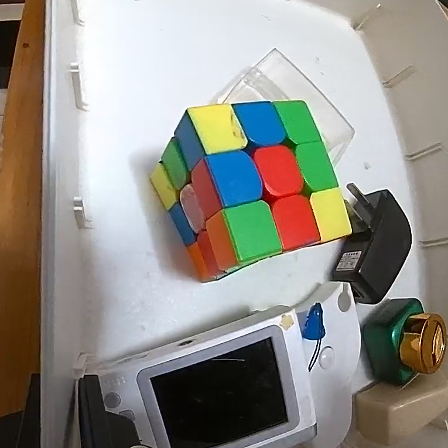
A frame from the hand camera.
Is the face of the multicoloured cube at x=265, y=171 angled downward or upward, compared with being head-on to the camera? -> Up
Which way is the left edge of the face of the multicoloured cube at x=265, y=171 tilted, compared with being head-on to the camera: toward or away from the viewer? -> Toward
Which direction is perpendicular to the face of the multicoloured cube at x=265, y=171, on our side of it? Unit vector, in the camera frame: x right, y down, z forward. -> [0.38, -0.20, -0.90]
